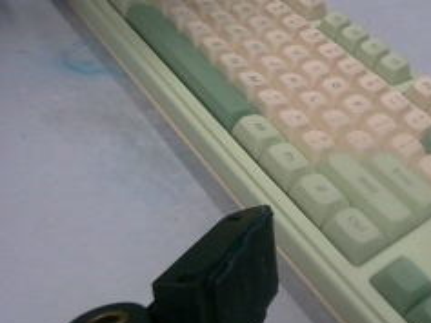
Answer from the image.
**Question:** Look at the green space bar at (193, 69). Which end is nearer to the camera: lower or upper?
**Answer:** The lower end

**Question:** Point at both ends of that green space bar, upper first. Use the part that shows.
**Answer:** (132, 6) and (243, 122)

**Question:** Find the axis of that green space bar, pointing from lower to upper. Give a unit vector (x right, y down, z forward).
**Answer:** x=-0.45, y=-0.58, z=0.68

